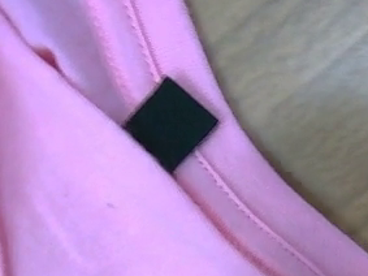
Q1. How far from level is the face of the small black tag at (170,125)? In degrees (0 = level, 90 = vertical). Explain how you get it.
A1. Normal (right, down, forward): (-0.31, 0.00, -0.95)
Up: (-0.31, 0.01, -0.95)
Result: 0 degrees

